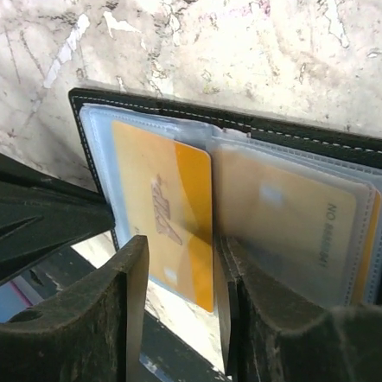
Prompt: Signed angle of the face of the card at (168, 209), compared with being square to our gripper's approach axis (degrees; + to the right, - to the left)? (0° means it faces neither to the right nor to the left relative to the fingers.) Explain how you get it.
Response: Normal (right, down, forward): x=-0.64, y=0.41, z=-0.64
Fingers: x=0.00, y=-0.76, z=0.65
Result: -41

